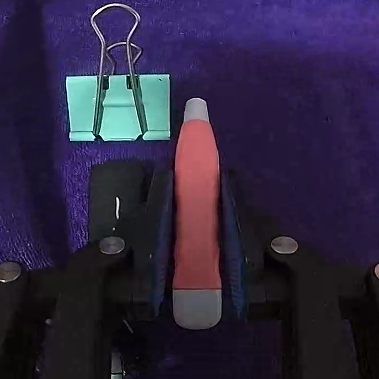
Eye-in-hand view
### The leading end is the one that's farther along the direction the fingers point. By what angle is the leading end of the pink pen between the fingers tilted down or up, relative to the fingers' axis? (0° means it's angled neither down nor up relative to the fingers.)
44° up.

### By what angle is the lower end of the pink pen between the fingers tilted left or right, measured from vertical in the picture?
0°.

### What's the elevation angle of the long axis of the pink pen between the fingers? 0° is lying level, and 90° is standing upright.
1°.

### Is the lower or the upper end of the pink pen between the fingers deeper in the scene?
The upper end.

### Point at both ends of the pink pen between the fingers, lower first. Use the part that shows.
(196, 329) and (197, 98)

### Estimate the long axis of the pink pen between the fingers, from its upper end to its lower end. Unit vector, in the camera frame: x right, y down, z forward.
x=-0.01, y=0.97, z=-0.25

